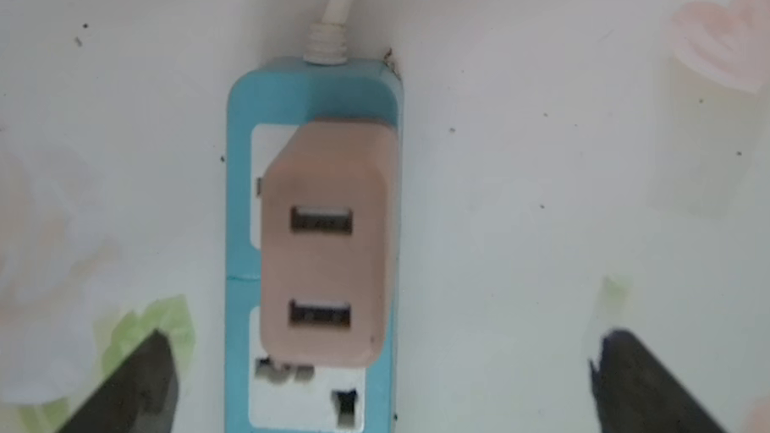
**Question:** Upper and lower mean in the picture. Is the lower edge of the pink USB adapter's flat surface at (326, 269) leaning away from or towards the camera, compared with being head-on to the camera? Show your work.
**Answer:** Normal (right, down, forward): x=-0.09, y=0.33, z=-0.94
Result: away

